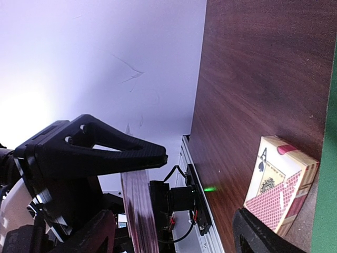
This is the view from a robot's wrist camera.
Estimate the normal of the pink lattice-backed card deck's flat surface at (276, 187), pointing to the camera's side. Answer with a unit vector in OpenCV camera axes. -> [-0.99, 0.02, -0.17]
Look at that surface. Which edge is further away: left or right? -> Left.
